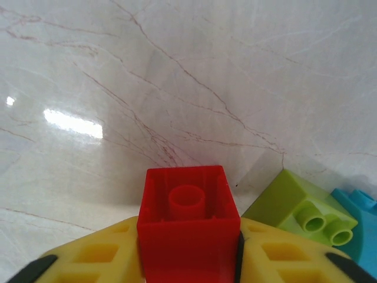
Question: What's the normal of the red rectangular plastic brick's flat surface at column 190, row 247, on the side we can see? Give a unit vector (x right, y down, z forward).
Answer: x=0.06, y=0.37, z=-0.93

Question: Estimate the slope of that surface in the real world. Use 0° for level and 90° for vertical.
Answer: 6°

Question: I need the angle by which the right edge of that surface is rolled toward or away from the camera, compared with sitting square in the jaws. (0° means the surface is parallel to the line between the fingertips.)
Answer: 3° away

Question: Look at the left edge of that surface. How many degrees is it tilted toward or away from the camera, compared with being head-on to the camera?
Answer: 5° toward

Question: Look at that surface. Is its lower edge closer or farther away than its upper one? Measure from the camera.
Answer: farther away

